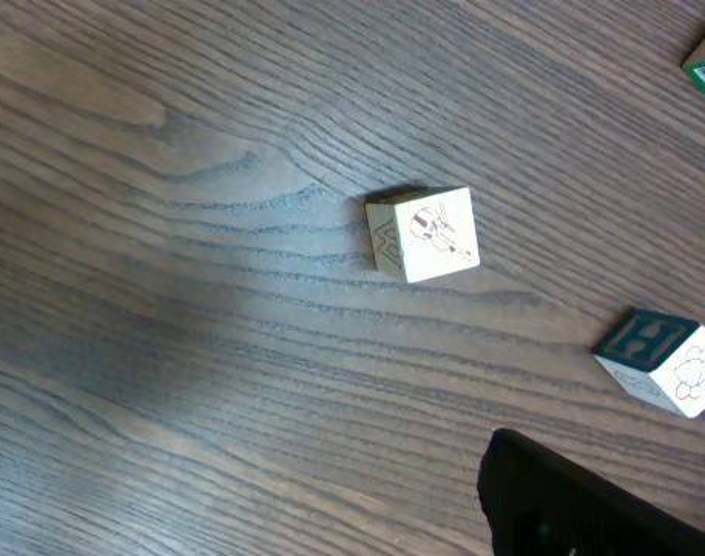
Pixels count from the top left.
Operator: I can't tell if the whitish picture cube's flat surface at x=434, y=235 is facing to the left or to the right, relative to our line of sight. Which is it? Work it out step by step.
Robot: Normal (right, down, forward): x=0.34, y=0.14, z=-0.93
Result: to the right
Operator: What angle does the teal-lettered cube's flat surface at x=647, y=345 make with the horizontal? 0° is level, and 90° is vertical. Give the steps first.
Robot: Normal (right, down, forward): x=-0.60, y=-0.68, z=-0.41
Up: x=0.35, y=0.15, z=-0.92
Result: 86°
